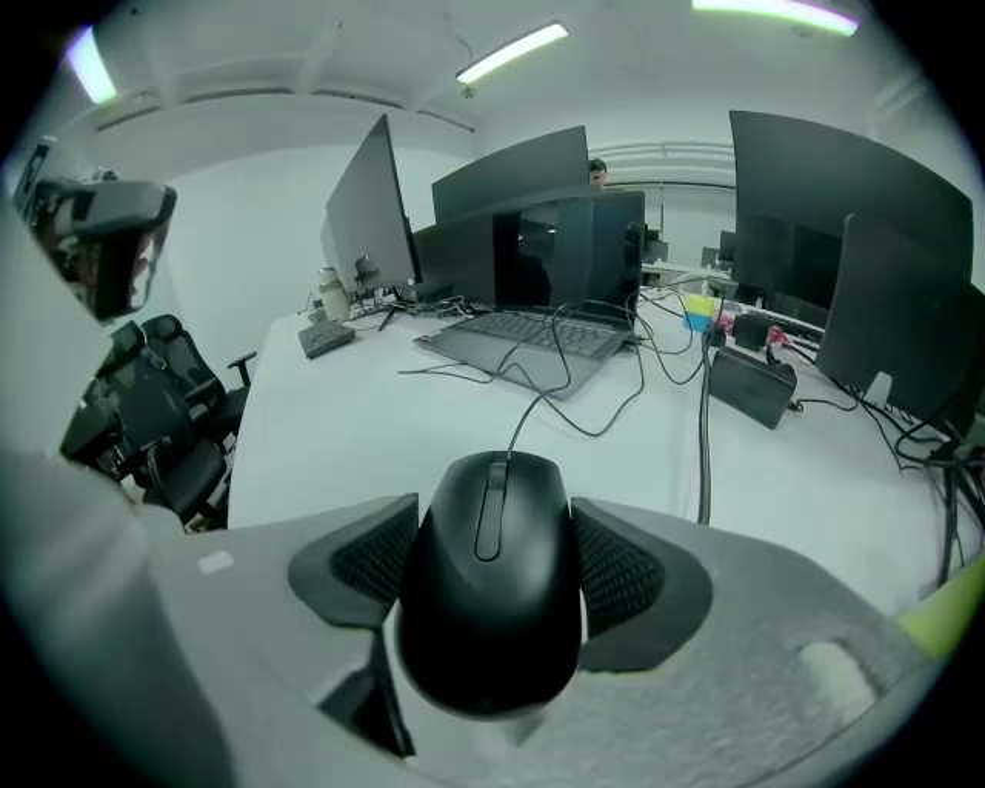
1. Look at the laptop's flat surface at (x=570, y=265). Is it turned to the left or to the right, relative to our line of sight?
Left
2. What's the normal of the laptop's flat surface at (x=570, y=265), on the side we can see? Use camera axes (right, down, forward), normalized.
x=-0.72, y=0.40, z=-0.57
